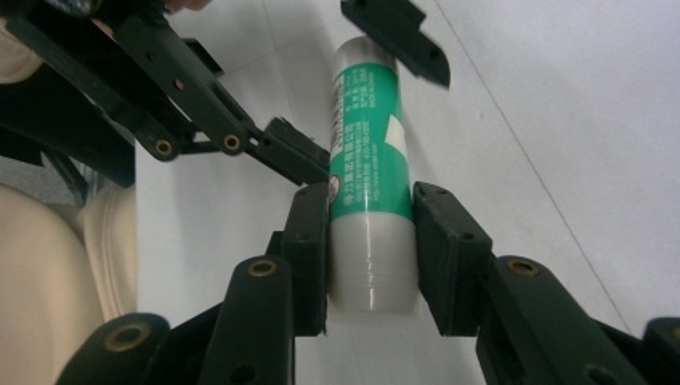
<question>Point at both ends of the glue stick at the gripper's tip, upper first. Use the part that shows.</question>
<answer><365, 37> and <378, 314></answer>
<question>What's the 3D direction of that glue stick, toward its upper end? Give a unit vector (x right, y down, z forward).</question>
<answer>[0.00, -0.89, 0.46]</answer>
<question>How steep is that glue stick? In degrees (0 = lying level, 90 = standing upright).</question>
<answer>7°</answer>
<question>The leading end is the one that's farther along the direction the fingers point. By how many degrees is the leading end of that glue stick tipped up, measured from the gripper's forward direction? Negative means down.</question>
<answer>45</answer>
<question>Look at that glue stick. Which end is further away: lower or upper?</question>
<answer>upper</answer>
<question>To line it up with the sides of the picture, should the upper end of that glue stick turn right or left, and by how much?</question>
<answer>turn it 3° right</answer>
